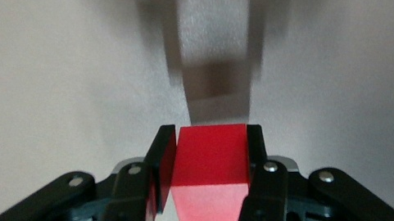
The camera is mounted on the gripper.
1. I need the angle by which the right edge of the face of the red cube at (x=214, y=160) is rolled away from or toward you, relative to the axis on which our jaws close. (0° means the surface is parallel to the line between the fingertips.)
3° toward
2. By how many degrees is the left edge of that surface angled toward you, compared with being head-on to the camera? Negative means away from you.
-6
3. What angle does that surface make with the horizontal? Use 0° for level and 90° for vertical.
89°
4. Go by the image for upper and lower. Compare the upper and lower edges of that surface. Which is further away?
upper
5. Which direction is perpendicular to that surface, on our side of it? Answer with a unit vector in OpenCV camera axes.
(-0.12, -0.71, -0.70)
